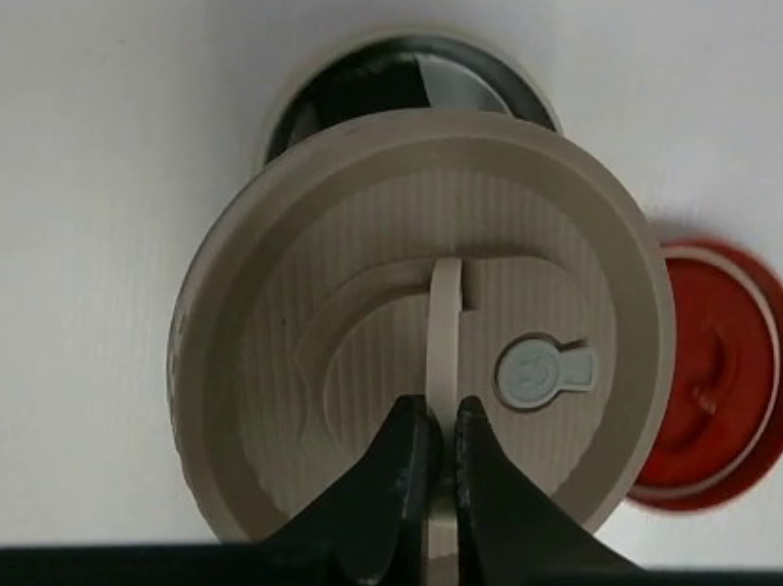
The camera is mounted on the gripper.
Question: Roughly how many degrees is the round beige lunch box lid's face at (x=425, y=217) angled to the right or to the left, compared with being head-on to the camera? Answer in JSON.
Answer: {"direction": "right", "degrees": 5}

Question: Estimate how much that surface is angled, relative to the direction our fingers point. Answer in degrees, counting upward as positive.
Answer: 34

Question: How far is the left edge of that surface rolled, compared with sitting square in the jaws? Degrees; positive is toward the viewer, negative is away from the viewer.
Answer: 6

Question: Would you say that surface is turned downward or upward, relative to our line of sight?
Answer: down

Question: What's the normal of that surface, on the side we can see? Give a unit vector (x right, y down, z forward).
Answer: [0.04, 0.24, -0.97]

